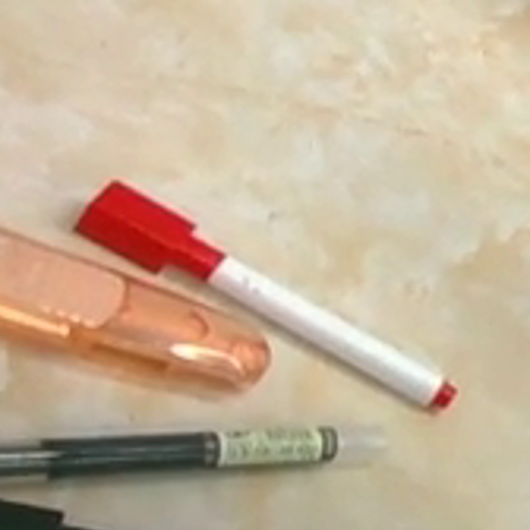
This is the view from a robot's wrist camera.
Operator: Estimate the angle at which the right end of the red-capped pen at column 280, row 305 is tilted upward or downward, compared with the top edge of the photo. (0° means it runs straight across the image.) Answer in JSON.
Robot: {"direction": "down", "degrees": 29}
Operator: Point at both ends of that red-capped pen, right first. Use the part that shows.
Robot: column 452, row 401 and column 92, row 200
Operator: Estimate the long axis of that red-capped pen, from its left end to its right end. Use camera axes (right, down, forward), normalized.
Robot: (0.83, 0.55, -0.01)
